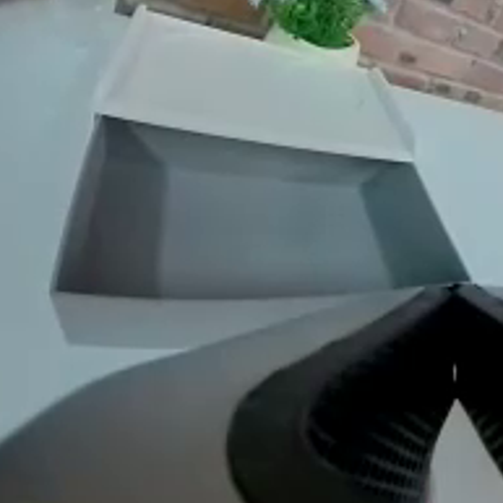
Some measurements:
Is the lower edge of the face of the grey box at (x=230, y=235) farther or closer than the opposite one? closer
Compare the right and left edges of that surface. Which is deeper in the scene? the right edge
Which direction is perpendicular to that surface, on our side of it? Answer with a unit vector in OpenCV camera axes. (0.22, -0.55, -0.81)
